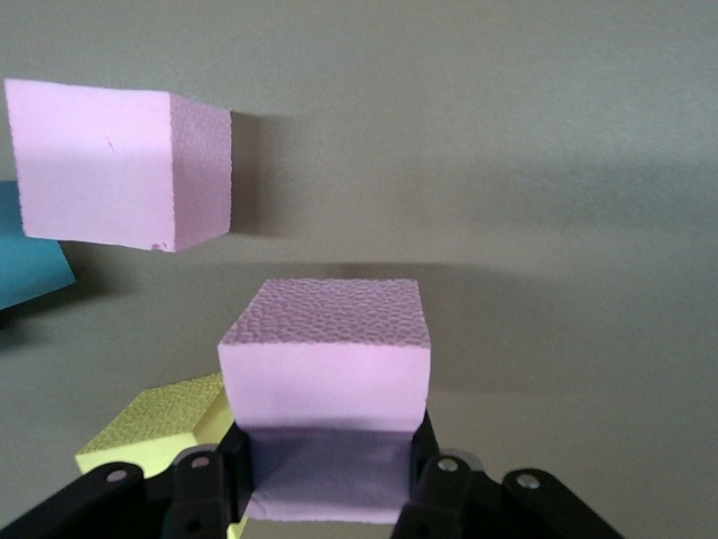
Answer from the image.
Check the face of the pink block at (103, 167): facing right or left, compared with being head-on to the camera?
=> left
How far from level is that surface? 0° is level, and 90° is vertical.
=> 1°
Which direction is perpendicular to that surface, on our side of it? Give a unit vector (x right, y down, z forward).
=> x=-0.07, y=0.23, z=-0.97
